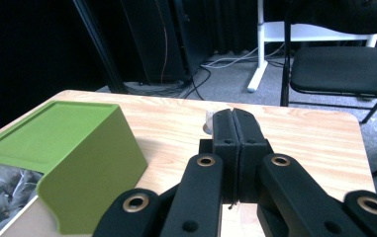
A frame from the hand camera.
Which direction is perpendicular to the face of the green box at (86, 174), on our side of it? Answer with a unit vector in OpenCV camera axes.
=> x=0.92, y=0.06, z=-0.40
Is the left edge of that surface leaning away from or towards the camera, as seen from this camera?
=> Towards the camera
